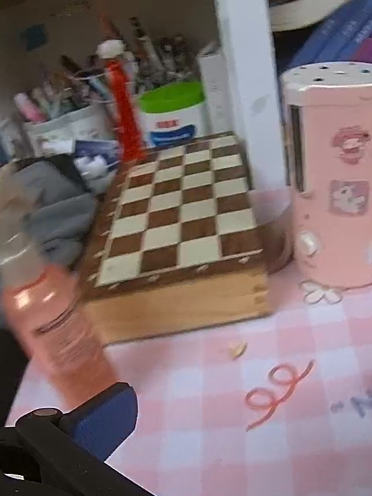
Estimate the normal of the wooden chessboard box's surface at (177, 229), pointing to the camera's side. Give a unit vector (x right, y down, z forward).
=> [-0.24, -0.80, -0.54]
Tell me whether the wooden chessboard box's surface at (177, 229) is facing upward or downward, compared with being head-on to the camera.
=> Upward.
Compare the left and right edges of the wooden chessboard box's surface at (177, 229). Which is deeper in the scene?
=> The left edge.
